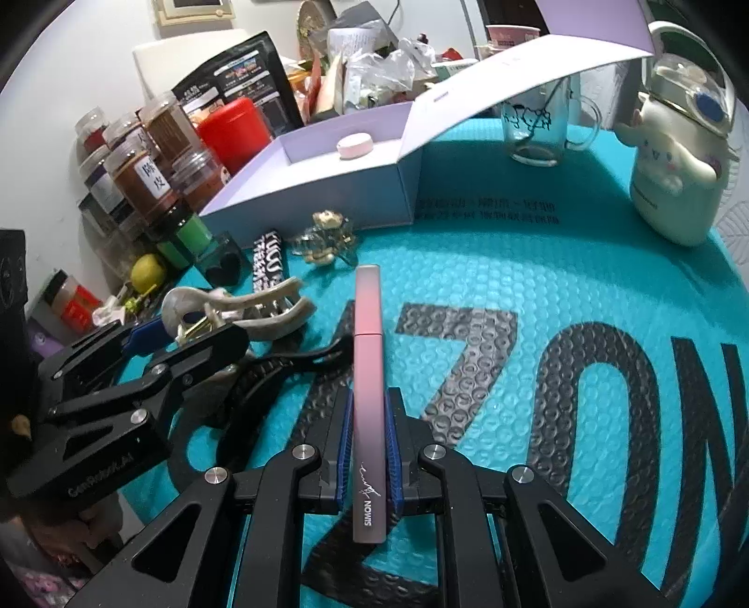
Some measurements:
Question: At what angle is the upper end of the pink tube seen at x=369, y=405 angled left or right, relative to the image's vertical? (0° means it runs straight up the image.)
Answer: 0 degrees

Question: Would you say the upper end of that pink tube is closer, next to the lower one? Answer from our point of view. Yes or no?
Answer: no

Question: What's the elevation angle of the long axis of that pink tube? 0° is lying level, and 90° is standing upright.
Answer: 3 degrees

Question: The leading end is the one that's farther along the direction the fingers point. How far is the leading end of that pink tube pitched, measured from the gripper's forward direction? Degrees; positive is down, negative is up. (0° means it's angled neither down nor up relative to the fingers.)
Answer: -42

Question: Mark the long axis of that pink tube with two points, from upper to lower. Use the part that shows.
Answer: x=368, y=264 and x=369, y=544

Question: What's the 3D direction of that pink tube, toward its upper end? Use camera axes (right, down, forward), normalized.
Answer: x=-0.01, y=-0.80, z=0.60

